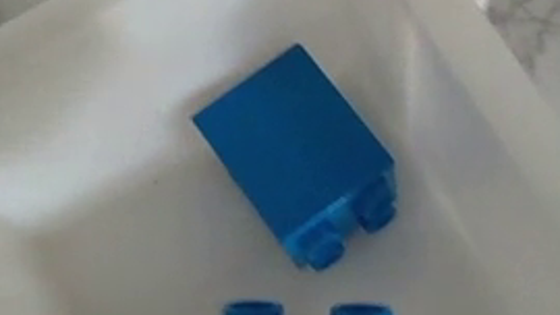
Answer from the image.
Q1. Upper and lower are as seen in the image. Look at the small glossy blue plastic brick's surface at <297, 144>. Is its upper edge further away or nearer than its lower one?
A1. further away

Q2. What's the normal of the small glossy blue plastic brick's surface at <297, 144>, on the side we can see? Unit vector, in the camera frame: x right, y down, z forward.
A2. (-0.17, -0.27, -0.95)

